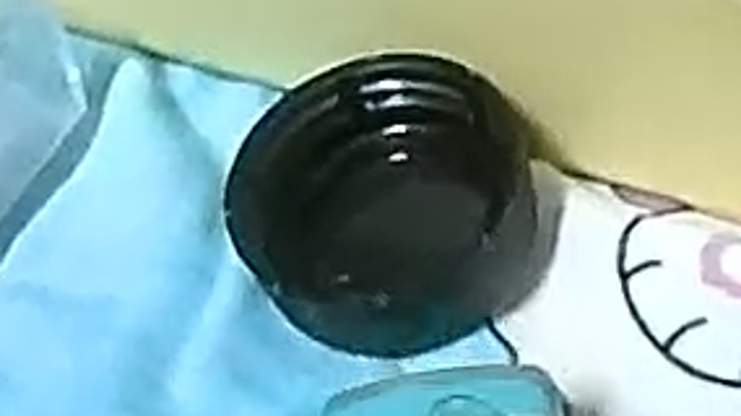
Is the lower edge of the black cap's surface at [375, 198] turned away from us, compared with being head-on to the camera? No.
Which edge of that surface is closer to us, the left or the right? Right.
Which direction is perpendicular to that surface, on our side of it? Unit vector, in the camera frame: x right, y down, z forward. x=-0.26, y=-0.40, z=-0.88
